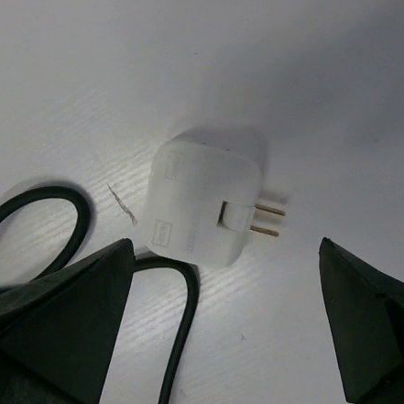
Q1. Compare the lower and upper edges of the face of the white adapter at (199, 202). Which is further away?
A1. Lower

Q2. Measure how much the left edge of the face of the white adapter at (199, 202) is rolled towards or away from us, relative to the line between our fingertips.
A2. Towards by 1°

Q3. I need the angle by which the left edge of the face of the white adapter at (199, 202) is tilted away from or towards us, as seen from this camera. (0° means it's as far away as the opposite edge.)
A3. Away by 6°

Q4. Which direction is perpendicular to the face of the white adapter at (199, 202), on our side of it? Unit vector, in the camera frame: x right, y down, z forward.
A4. [-0.09, 0.24, -0.97]

